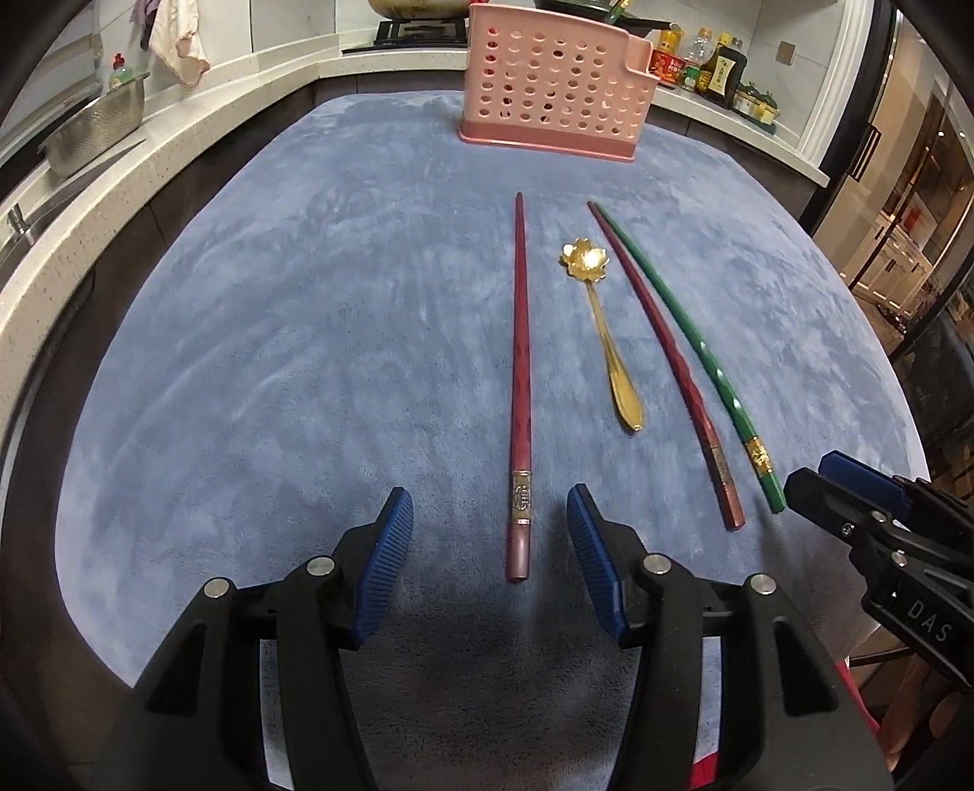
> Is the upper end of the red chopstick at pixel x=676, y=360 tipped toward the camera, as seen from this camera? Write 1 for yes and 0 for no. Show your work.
Ends: upper x=589, y=201; lower x=736, y=529
Axis, lower to upper (right, down, forward): (-0.11, -0.85, 0.52)
Result: 0
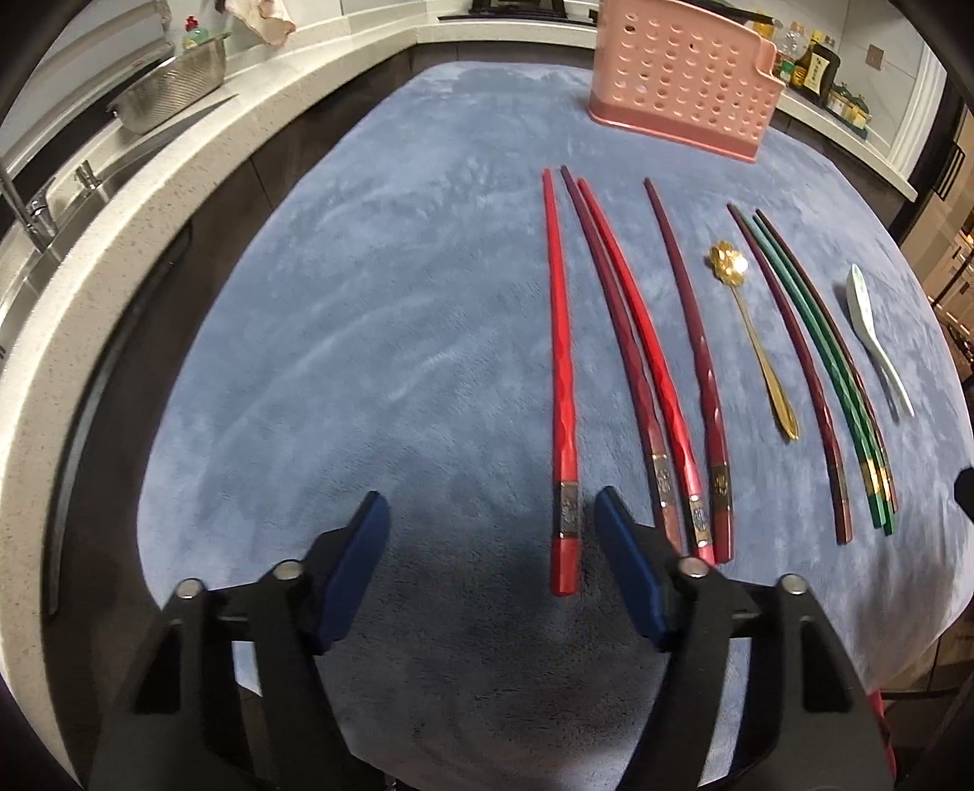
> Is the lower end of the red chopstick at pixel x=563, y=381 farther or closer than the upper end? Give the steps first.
Ends: lower x=563, y=596; upper x=546, y=168
Axis, upper to lower (right, down, forward): (-0.06, 0.90, -0.44)
Result: closer
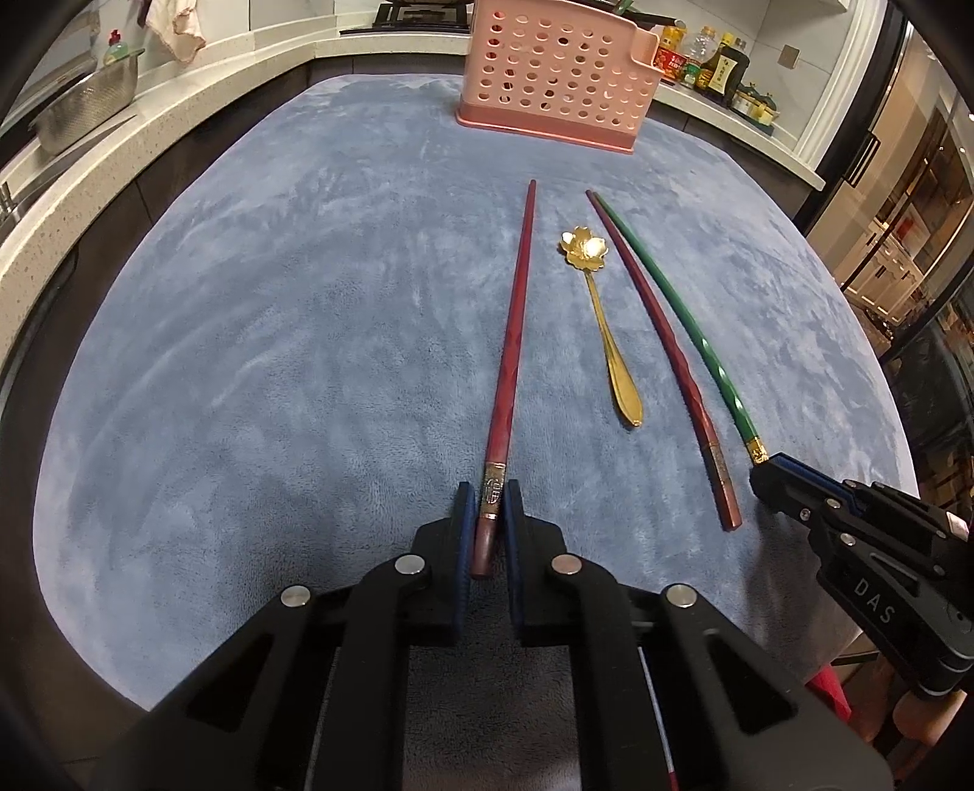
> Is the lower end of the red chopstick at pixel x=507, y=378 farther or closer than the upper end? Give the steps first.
Ends: lower x=479, y=578; upper x=532, y=179
Axis, upper to lower (right, down, forward): (-0.14, 0.86, -0.50)
Result: closer
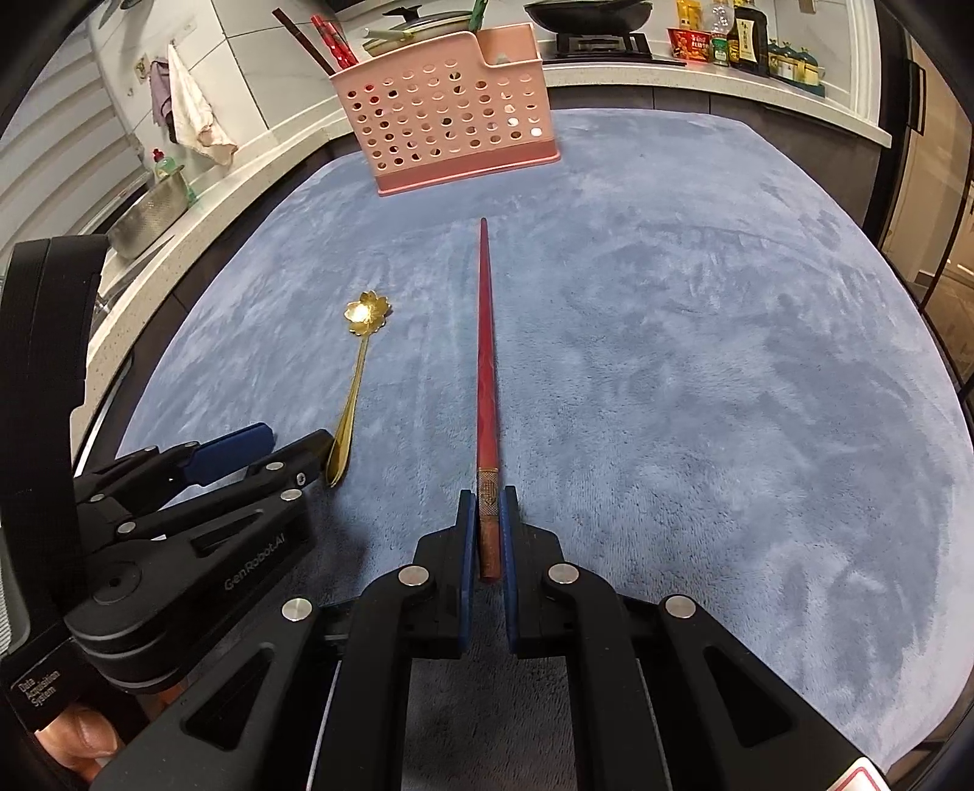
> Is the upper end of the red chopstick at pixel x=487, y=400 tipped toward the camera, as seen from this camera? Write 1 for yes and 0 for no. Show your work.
Ends: upper x=483, y=218; lower x=490, y=582
Axis, lower to upper (right, down, forward): (-0.02, -0.77, 0.64)
Result: 0
